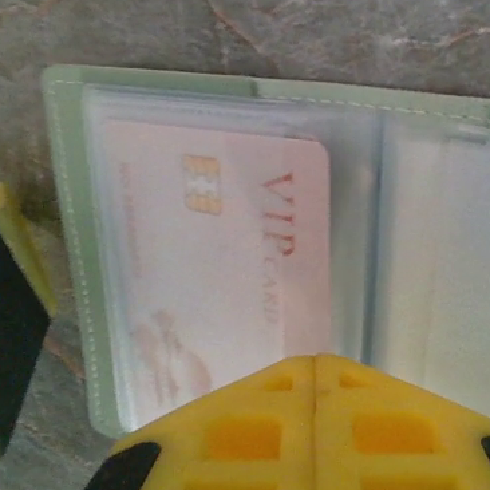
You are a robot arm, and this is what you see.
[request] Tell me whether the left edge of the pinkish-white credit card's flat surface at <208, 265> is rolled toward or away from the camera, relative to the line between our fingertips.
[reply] Away
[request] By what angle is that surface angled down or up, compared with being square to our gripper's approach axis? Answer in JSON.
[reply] {"direction": "up", "degrees": 11}
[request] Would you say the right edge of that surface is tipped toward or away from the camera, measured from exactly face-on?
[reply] Toward
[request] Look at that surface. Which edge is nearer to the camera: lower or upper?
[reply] Upper
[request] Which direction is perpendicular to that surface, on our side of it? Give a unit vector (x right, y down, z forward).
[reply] x=-0.60, y=0.32, z=-0.73
